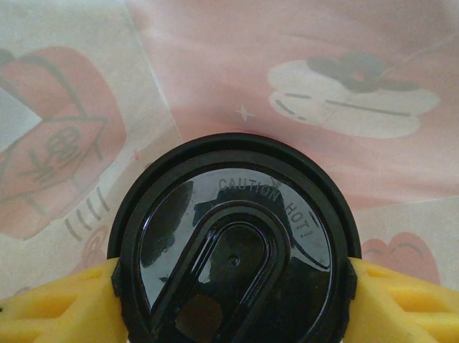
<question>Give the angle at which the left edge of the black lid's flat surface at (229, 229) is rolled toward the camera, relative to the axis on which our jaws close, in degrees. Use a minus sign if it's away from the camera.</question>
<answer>3</answer>
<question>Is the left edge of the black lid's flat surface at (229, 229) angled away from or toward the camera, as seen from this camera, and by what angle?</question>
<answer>2° toward</answer>
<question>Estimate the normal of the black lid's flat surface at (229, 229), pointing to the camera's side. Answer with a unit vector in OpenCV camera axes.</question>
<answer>x=0.03, y=-0.24, z=-0.97</answer>
